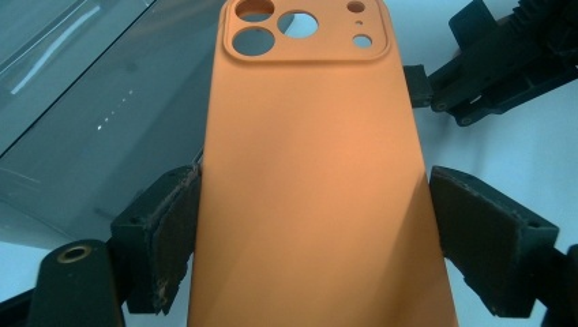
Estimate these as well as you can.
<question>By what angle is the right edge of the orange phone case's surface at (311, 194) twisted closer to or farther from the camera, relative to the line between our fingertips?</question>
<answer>0 degrees</answer>
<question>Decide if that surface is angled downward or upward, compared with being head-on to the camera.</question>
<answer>up</answer>
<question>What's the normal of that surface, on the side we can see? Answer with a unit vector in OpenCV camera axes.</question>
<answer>(0.01, -0.37, -0.93)</answer>
